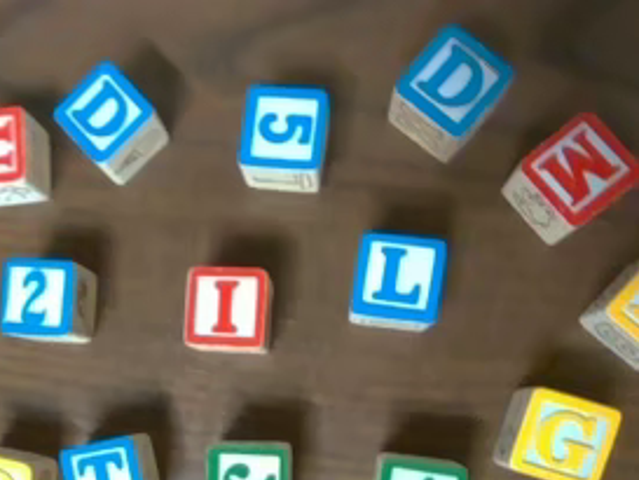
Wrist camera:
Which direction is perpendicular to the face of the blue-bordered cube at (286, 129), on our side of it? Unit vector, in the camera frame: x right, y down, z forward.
(-0.03, -0.21, -0.98)
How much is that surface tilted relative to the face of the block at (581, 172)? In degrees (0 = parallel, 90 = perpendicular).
1 degree
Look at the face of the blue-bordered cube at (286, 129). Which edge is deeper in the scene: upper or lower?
the upper edge
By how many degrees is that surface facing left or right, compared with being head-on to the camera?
left by 5 degrees
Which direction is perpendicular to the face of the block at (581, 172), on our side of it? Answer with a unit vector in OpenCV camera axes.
(-0.03, -0.22, -0.98)
